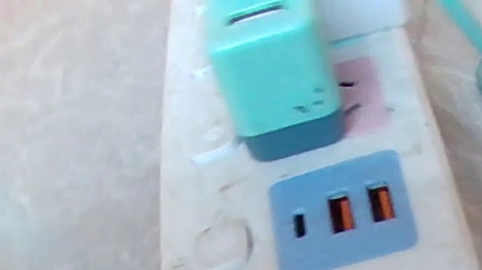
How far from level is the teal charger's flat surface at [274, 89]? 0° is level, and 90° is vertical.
88°
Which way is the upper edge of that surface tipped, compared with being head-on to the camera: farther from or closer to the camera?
Closer
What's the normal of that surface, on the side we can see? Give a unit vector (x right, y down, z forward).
x=0.05, y=0.68, z=-0.73
